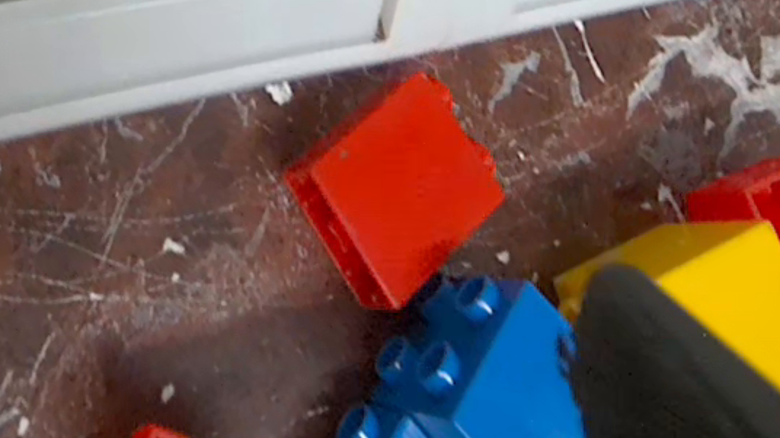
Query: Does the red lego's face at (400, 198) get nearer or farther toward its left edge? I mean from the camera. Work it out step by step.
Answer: Normal (right, down, forward): [0.51, -0.02, -0.86]
Result: Nearer.
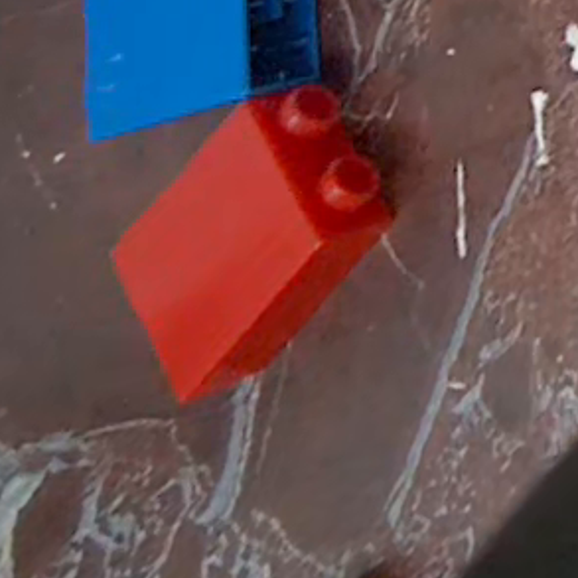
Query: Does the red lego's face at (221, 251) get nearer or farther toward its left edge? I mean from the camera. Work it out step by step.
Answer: Normal (right, down, forward): [-0.74, 0.17, -0.65]
Result: Farther.
